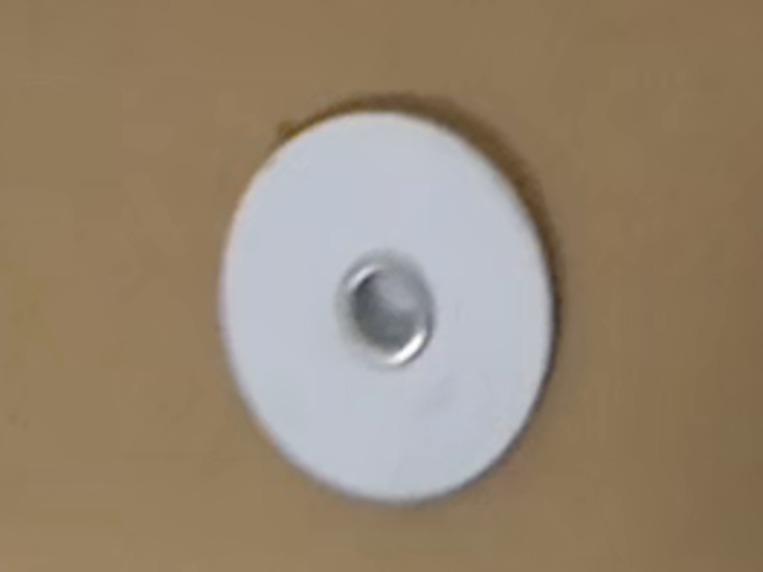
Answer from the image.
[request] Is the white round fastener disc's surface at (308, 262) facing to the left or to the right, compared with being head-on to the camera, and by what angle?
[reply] 28 degrees left
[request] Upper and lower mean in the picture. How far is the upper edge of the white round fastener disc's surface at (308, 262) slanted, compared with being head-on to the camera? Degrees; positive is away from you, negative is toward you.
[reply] -8
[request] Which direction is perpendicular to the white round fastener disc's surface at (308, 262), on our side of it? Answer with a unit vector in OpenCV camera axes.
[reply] [-0.44, 0.14, -0.89]
